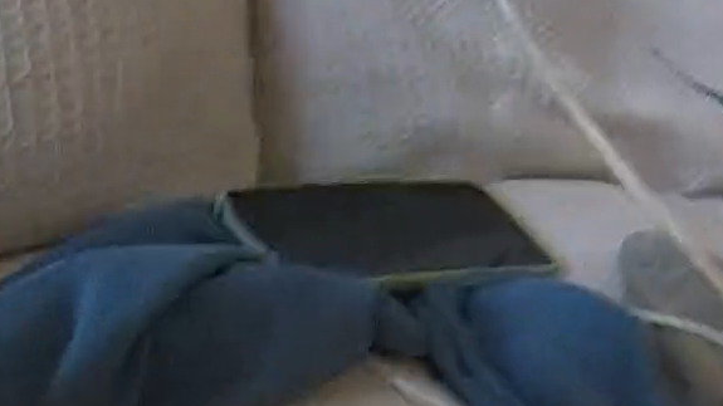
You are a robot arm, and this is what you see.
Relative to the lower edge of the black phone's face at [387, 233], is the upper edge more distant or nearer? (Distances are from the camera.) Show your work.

Normal (right, down, forward): x=0.30, y=-0.82, z=-0.49
Result: more distant

